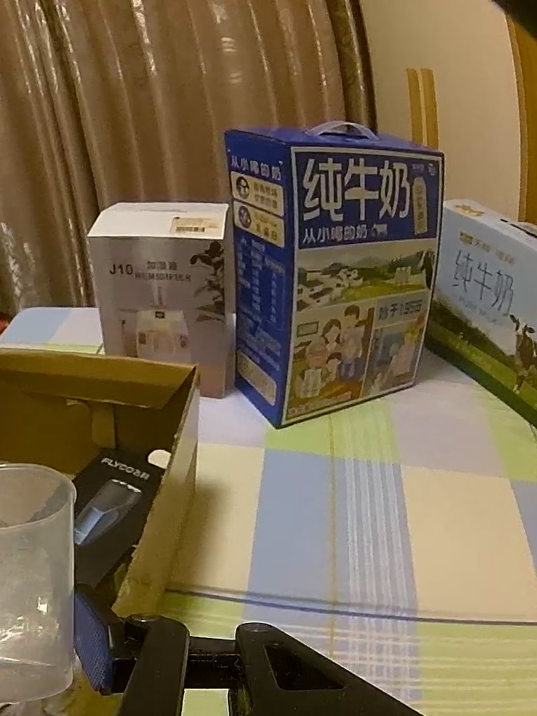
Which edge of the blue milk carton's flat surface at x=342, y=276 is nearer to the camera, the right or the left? The left edge
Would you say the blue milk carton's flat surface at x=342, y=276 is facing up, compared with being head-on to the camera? Nope
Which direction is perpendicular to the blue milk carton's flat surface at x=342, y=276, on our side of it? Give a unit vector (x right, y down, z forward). (0.54, 0.45, -0.71)
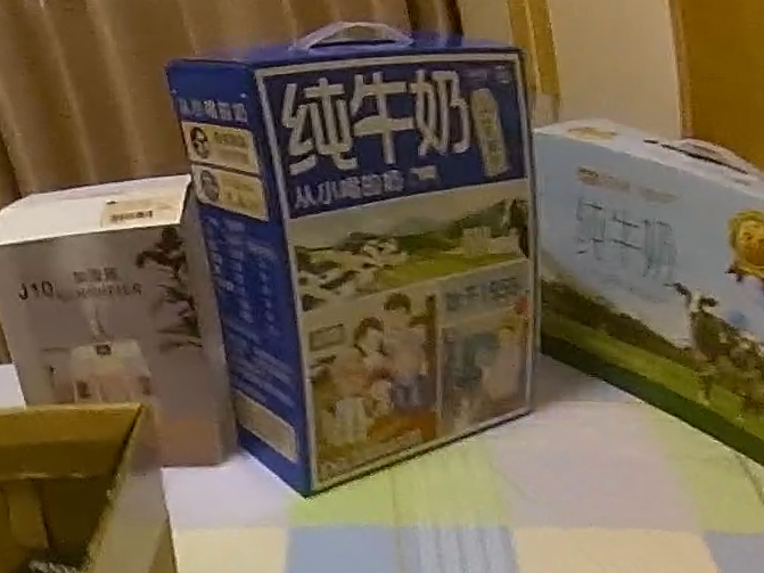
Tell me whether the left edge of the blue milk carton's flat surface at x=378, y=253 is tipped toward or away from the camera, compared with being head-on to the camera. Toward the camera
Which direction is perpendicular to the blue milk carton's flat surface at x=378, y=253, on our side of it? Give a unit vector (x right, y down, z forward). (0.63, 0.24, -0.74)
